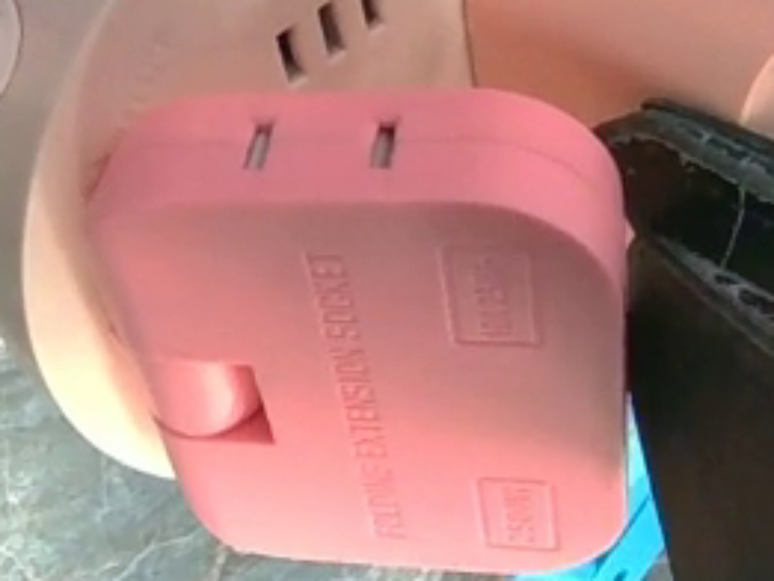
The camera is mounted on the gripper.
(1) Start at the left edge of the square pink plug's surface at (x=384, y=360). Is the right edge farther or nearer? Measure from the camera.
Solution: nearer
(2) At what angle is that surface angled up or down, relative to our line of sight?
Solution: 46° down
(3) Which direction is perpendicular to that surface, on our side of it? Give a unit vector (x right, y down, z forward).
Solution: x=-0.16, y=0.68, z=-0.72
